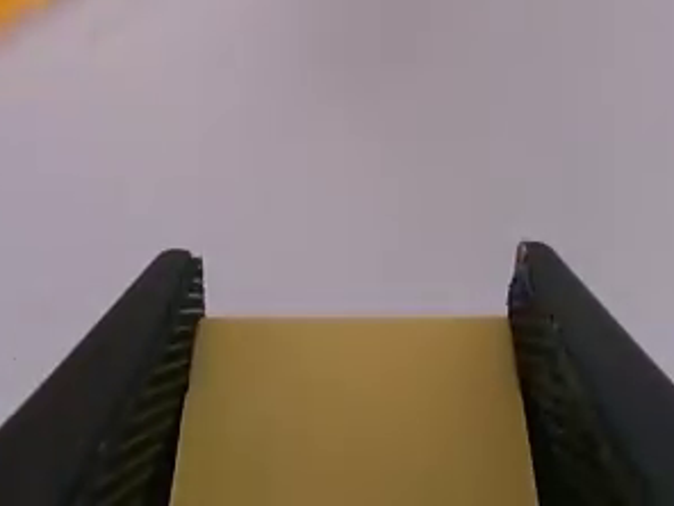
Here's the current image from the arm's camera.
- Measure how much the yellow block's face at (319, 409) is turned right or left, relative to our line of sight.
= 1° right
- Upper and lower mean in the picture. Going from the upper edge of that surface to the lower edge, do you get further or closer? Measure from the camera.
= Closer
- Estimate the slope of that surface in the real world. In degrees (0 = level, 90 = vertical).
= 58°
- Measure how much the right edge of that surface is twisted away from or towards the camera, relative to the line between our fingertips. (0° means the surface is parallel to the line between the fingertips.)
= 3° away
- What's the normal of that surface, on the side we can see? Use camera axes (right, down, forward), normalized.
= [0.03, -0.49, -0.87]
